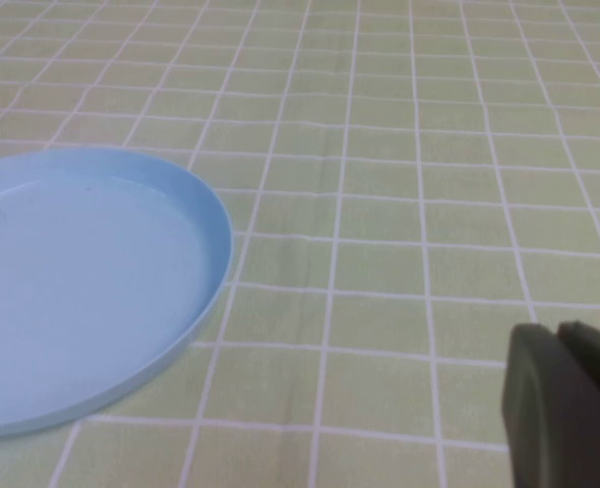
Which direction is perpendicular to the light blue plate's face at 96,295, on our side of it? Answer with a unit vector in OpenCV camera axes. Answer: (-0.02, -0.74, -0.68)
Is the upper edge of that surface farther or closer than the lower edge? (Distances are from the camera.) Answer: Farther.
